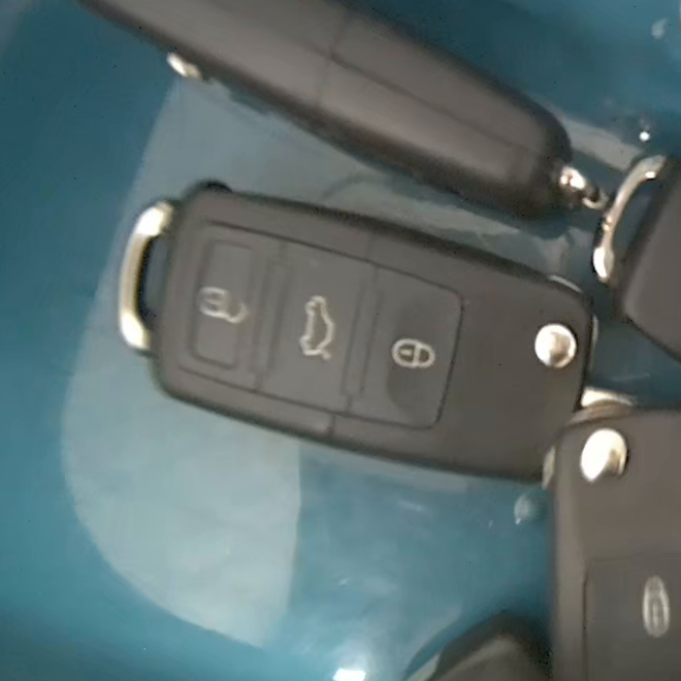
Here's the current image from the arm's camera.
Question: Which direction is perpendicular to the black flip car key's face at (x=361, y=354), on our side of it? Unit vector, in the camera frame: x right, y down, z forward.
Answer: [-0.36, 0.15, -0.92]

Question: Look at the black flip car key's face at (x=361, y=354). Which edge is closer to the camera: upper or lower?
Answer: The upper edge.

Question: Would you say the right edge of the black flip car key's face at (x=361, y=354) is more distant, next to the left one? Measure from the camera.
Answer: No.

